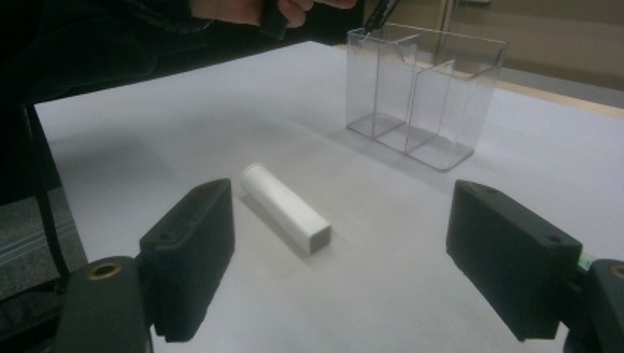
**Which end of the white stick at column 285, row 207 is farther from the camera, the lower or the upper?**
upper

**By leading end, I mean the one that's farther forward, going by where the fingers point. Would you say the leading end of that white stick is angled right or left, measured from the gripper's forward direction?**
left

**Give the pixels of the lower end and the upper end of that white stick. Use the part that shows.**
column 324, row 246 and column 246, row 168

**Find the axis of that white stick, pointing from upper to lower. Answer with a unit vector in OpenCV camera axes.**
x=0.60, y=0.50, z=-0.62

